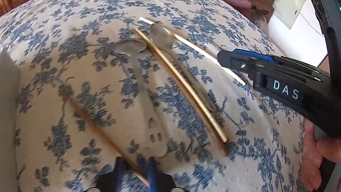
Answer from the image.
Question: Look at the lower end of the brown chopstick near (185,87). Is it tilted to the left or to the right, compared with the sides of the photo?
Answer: Right

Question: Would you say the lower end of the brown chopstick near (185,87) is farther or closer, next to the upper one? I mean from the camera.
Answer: Closer

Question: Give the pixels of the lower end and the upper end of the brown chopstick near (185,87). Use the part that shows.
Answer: (229,153) and (134,28)

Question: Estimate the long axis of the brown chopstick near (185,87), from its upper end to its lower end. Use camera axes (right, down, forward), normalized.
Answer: (0.52, 0.75, -0.40)

